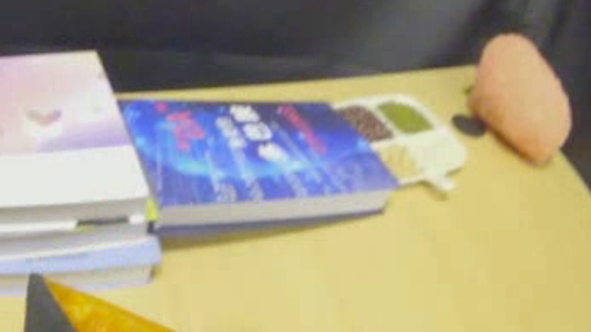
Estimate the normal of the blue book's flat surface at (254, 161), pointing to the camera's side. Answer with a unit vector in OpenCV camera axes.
x=0.36, y=-0.76, z=-0.54
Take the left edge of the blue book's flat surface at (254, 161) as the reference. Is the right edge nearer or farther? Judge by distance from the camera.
farther
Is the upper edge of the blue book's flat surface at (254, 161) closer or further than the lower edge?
further
